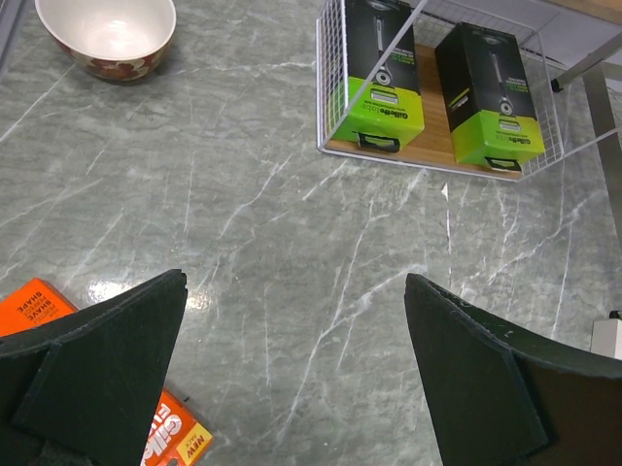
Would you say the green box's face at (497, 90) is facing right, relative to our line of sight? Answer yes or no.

yes

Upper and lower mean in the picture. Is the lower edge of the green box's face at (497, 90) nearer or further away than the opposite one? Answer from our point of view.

nearer

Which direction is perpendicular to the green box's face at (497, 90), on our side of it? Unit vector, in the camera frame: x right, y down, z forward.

(0.31, -0.27, -0.91)

